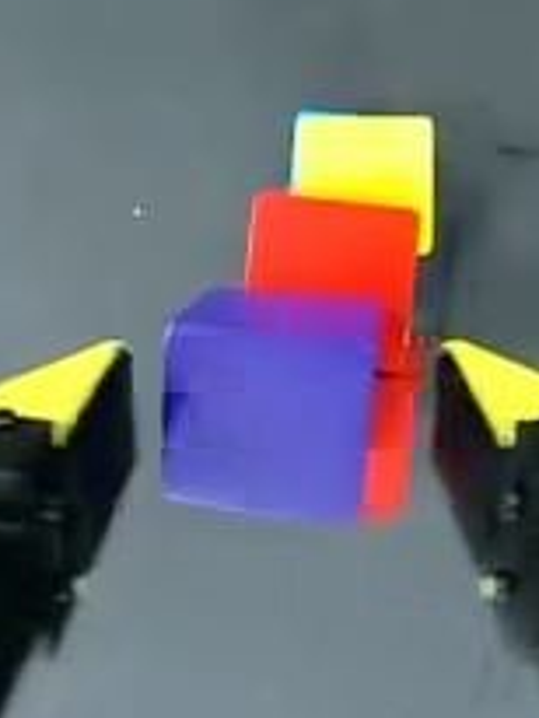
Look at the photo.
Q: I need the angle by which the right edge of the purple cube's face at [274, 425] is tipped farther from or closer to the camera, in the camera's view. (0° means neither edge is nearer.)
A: closer by 5°
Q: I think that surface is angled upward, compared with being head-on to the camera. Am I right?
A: no
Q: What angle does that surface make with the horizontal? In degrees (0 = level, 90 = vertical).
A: 7°
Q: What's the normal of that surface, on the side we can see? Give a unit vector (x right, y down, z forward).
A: (-0.08, 0.33, -0.94)
